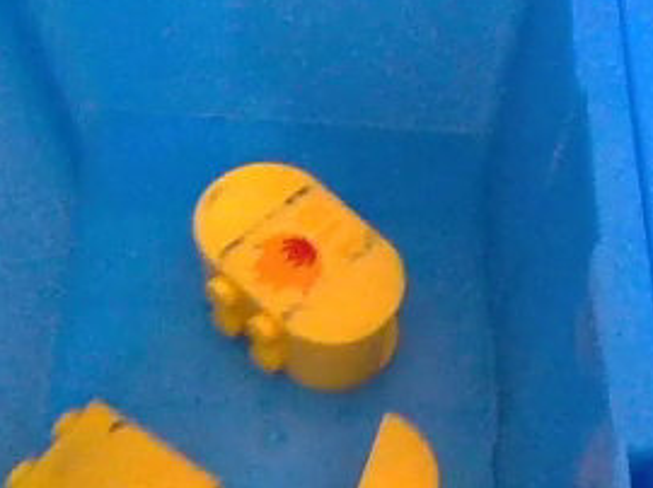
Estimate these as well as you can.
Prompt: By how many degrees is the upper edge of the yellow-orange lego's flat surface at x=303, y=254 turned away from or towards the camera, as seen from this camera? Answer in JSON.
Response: {"direction": "away", "degrees": 29}

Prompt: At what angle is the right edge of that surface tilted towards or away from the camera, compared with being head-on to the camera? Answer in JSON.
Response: {"direction": "towards", "degrees": 3}

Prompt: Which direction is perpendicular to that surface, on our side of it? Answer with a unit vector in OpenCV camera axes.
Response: [-0.02, -0.49, -0.87]

